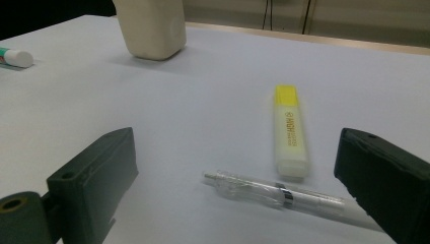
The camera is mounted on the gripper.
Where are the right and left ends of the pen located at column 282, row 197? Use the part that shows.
column 384, row 220 and column 203, row 178
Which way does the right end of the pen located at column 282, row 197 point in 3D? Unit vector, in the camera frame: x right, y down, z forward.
(0.94, 0.14, -0.31)
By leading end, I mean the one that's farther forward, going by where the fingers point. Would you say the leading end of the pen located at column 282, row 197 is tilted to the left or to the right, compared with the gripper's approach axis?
To the left
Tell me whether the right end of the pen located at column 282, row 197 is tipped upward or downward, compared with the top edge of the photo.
Downward
